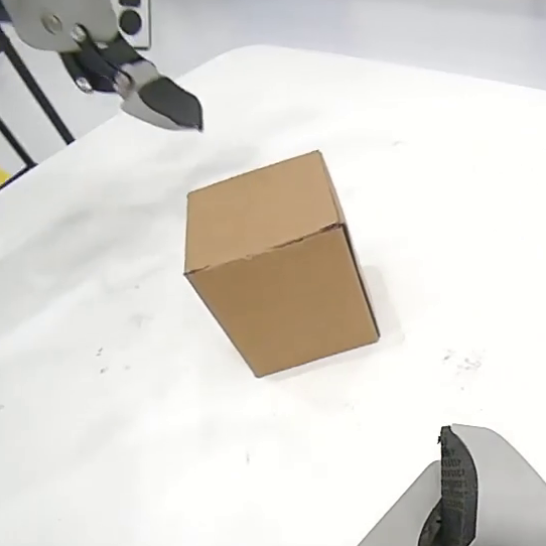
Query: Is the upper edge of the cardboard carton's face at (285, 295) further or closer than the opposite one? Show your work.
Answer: Normal (right, down, forward): [0.03, 0.58, -0.81]
Result: Closer
